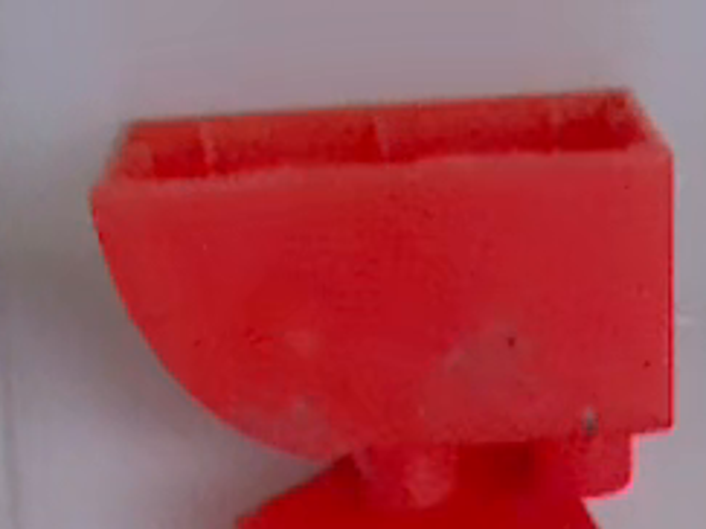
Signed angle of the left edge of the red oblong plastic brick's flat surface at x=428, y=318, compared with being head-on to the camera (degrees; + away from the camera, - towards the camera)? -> -1
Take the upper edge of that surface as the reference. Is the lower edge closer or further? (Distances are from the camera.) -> further
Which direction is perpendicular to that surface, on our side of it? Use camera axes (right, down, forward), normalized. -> x=-0.01, y=0.31, z=-0.95
